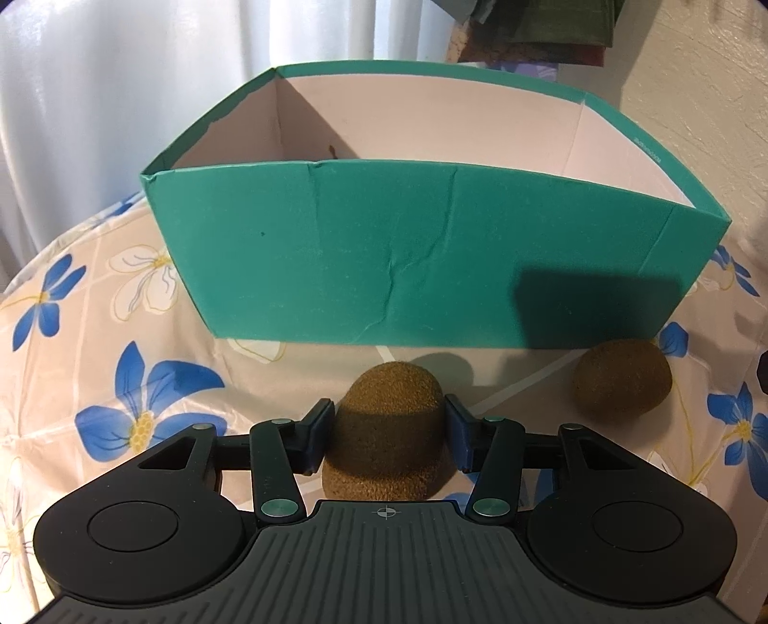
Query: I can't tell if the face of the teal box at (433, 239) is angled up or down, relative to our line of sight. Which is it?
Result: down
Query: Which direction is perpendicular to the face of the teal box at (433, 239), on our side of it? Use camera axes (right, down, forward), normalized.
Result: (-0.02, 0.77, -0.64)
